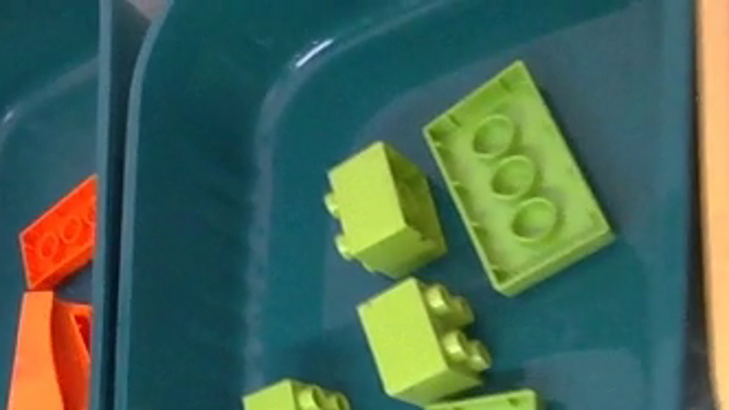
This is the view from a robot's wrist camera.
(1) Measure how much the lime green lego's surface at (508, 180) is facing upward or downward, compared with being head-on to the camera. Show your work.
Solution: Normal (right, down, forward): [-0.38, -0.37, -0.85]
Result: Up by 24°
